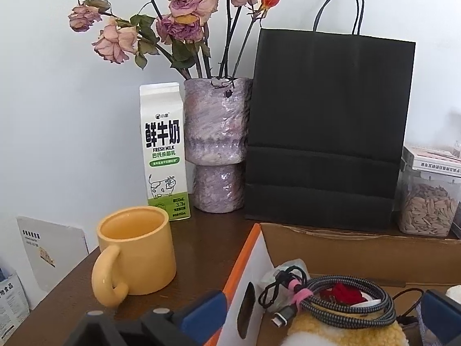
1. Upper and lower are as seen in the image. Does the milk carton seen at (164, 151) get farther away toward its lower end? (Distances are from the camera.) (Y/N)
Y
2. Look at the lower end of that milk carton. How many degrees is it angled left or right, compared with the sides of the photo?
Right by 4°.
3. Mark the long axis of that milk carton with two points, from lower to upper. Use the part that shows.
(171, 220) and (162, 83)
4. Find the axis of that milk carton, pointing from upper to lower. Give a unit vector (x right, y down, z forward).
[0.04, 0.97, 0.24]
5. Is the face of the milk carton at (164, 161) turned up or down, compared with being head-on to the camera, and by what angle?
Down by 12°.
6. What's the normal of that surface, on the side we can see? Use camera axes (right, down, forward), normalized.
[0.32, 0.24, -0.92]
